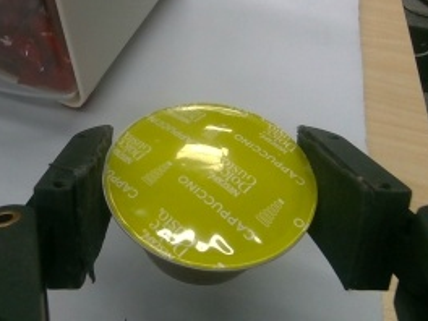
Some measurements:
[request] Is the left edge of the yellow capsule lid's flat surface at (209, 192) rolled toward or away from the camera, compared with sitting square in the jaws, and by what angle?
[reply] 1 degree toward the camera
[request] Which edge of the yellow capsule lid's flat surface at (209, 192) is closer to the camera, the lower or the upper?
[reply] the lower edge
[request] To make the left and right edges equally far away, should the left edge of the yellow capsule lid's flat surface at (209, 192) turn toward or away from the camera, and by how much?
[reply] turn it 7 degrees away from the camera
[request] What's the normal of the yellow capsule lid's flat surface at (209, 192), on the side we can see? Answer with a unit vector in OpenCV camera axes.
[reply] (0.11, -0.61, -0.79)
